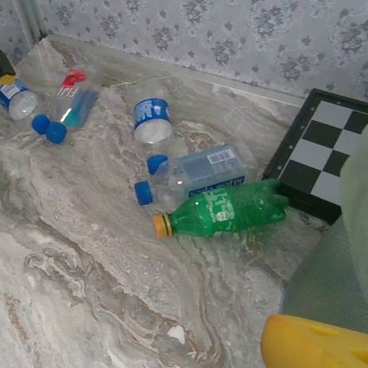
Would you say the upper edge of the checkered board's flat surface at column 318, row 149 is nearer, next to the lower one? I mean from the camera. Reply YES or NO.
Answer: NO
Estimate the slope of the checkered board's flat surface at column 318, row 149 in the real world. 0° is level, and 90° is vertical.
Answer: 1°
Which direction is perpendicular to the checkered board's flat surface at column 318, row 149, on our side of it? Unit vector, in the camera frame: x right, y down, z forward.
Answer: [0.05, -0.55, -0.83]
